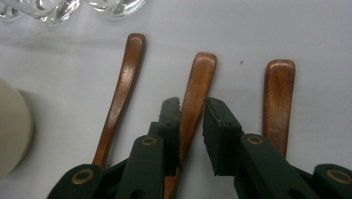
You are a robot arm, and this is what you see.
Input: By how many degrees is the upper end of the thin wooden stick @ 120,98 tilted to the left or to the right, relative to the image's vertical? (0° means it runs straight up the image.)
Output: right by 19°
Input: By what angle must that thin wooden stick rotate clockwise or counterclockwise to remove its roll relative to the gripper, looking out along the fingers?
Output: turn it CCW by 18°
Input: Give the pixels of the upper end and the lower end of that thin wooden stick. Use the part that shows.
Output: 142,34 and 97,166
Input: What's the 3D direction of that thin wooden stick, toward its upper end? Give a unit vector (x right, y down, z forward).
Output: (0.29, -0.95, 0.11)
